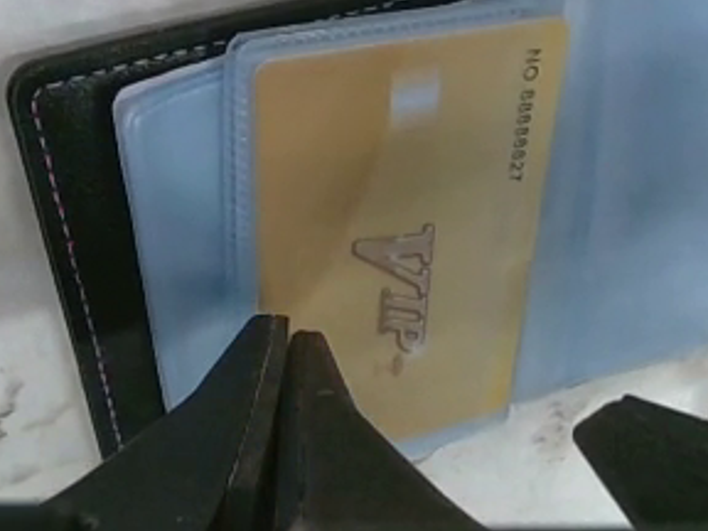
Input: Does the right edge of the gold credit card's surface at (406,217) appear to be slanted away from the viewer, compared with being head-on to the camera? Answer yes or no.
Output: yes
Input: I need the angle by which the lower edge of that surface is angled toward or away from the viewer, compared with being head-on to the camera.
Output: away from the viewer by 34 degrees
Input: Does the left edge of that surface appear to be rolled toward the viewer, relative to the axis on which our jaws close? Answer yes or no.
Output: yes
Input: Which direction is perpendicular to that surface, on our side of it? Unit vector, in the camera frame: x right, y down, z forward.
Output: [0.40, 0.53, -0.74]
